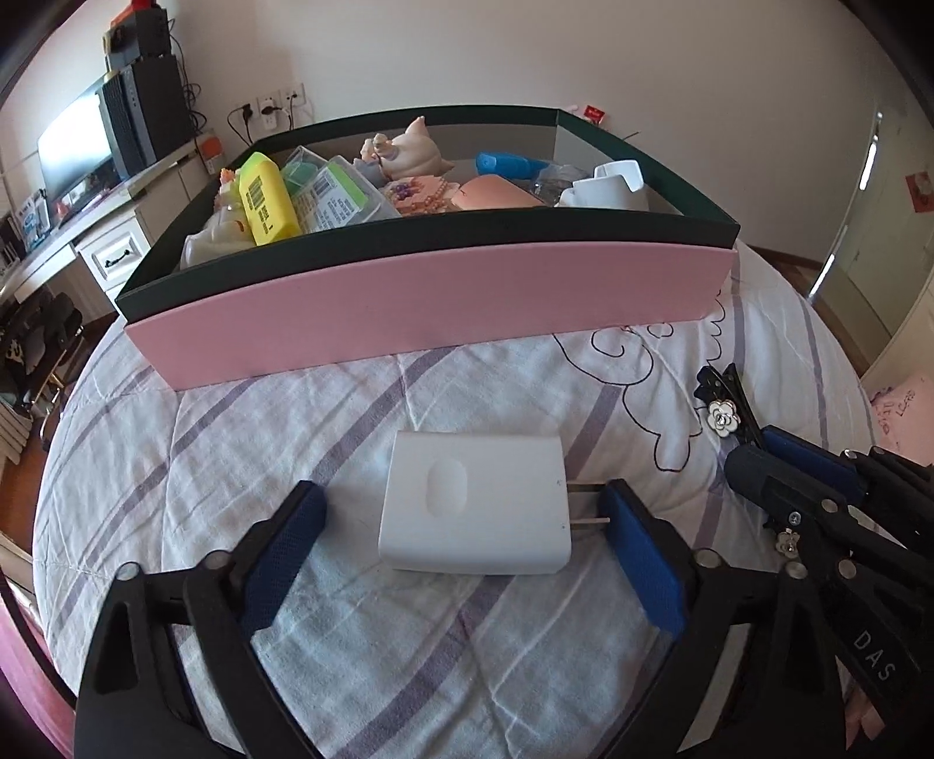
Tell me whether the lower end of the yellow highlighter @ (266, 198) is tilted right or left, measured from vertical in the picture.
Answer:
right
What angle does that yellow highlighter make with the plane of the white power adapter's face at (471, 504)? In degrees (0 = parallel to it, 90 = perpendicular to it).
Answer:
14°
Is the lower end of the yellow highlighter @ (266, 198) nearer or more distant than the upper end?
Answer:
nearer
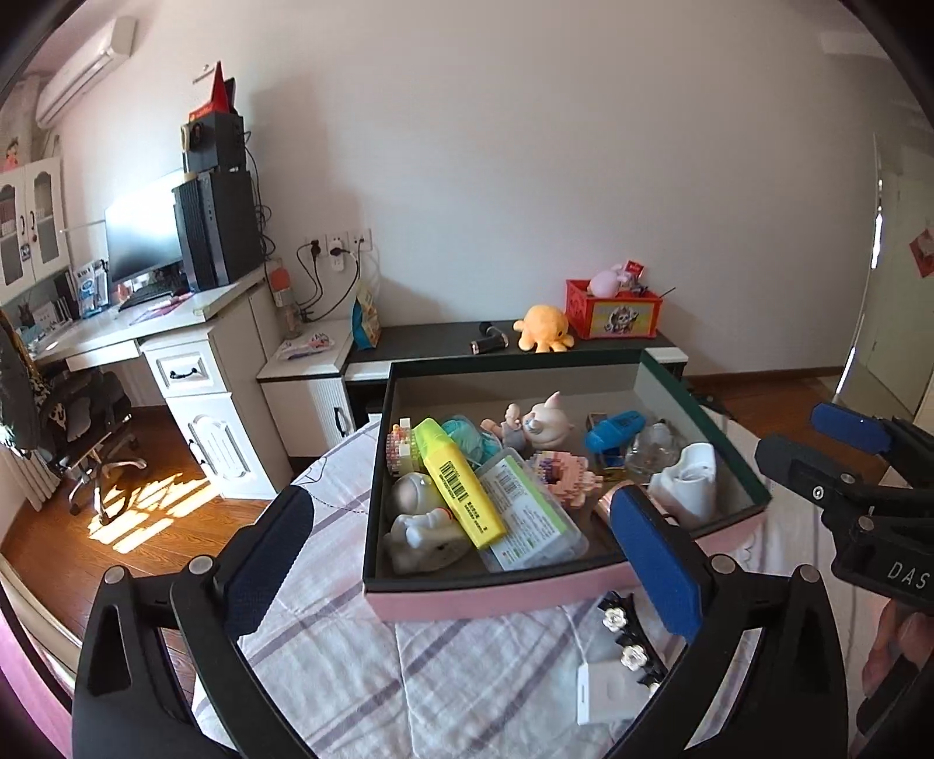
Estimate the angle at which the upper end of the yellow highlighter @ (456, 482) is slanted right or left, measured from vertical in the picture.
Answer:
30° left
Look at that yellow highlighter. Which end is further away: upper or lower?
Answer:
the upper end
